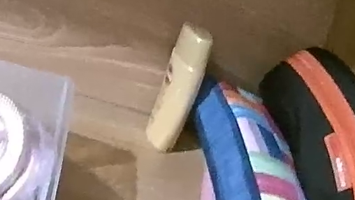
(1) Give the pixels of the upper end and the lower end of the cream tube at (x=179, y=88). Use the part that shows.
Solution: (x=199, y=26) and (x=155, y=149)
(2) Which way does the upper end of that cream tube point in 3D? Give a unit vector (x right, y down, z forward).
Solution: [0.37, -0.83, -0.42]
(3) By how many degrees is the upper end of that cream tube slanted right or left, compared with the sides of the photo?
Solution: 20° right
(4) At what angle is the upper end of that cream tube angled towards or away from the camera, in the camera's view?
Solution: 24° towards the camera
